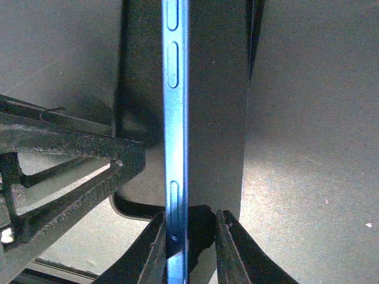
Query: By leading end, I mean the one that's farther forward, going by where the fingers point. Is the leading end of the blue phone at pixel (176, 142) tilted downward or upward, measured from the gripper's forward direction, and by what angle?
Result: up by 73 degrees
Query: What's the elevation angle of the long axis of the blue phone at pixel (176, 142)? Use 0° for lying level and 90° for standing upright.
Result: 4 degrees
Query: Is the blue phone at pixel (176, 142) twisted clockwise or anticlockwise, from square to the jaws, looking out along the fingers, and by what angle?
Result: 0 degrees
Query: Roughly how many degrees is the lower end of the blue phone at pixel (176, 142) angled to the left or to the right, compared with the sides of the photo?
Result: right by 1 degree
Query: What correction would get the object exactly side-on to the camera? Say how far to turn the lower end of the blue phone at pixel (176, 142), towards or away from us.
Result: turn it towards us by 12 degrees
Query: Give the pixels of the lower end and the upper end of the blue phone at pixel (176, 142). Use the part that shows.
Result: (178, 283) and (175, 0)
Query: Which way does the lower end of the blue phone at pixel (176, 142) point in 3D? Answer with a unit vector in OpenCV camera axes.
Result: x=0.00, y=0.99, z=0.15
